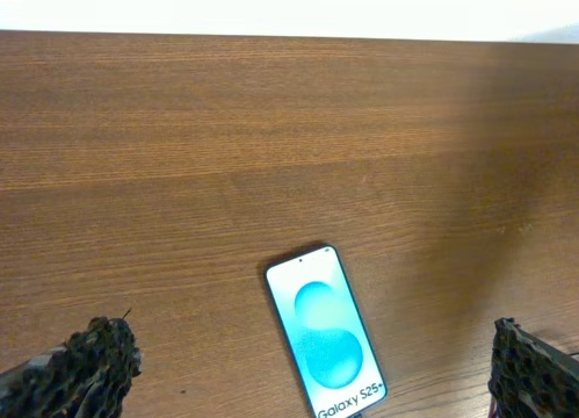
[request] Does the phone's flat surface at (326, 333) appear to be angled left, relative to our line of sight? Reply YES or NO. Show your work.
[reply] Normal (right, down, forward): x=0.18, y=-0.18, z=-0.97
Result: NO
